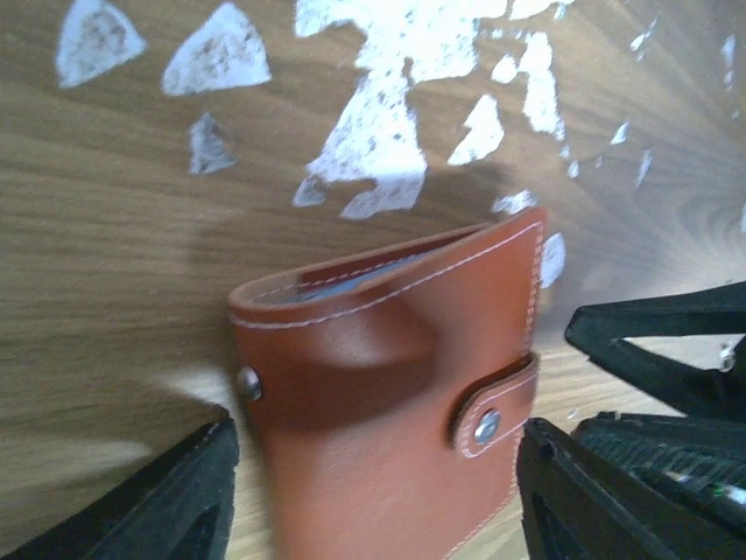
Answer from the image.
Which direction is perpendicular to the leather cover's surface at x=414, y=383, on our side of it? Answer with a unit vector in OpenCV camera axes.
[0.59, 0.32, -0.74]
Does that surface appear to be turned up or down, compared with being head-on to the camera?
Down.
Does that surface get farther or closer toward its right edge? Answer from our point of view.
Farther.
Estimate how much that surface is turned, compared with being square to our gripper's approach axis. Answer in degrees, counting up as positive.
1
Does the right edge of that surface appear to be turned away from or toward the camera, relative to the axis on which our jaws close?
Away.
